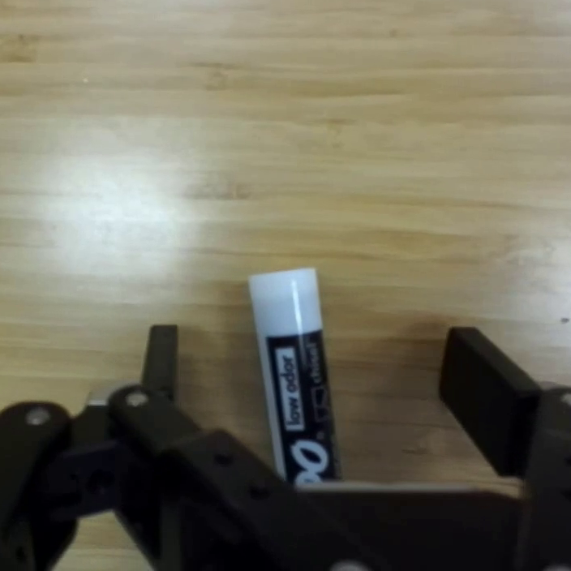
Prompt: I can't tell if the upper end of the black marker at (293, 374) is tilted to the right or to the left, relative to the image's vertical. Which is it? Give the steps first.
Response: Ends: upper (276, 271); lower (311, 483)
Result: left

